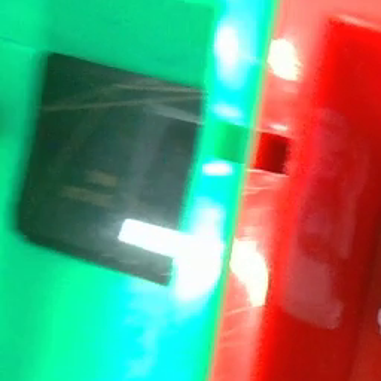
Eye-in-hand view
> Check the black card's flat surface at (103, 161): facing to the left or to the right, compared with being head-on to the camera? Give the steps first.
Normal (right, down, forward): (-0.47, -0.13, -0.87)
Result: Left.
